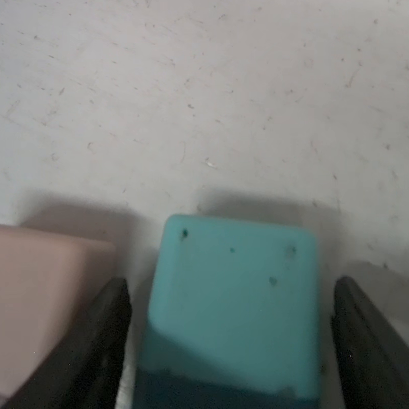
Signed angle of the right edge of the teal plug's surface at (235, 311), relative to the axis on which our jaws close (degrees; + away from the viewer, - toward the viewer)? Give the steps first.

Normal (right, down, forward): (-0.17, -0.24, -0.95)
Line between the fingertips: (1.00, 0.00, -0.07)
Result: -6

